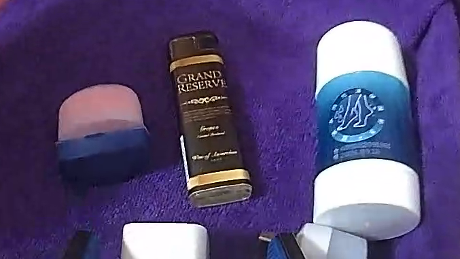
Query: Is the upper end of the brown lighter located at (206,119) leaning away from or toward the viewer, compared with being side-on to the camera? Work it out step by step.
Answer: Ends: upper (188,34); lower (224,205)
Axis, lower to upper (right, down, forward): (-0.20, -0.83, 0.53)
Result: away
